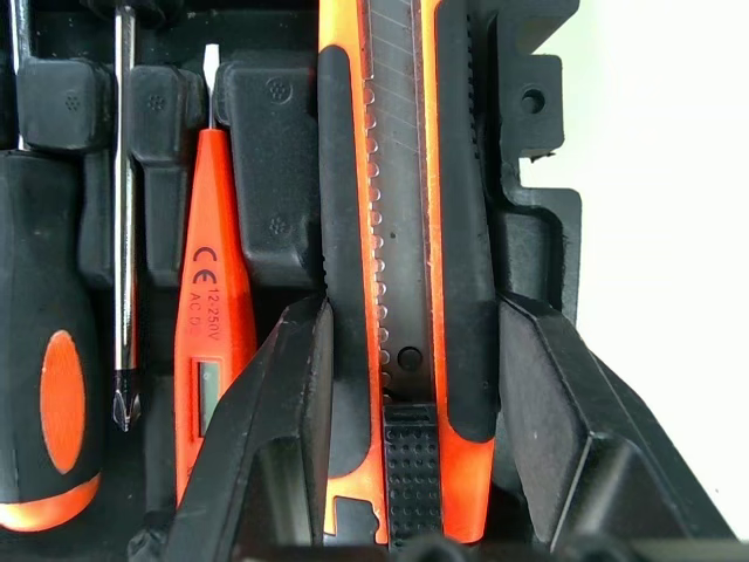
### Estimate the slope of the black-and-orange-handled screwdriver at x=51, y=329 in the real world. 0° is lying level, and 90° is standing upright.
1 degree.

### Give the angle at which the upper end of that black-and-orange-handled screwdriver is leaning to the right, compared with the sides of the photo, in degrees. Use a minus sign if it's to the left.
-4

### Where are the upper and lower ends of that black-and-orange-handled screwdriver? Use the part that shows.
x=39, y=140 and x=64, y=523

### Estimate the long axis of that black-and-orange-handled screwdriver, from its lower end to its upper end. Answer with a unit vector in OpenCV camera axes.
(-0.08, -1.00, 0.02)

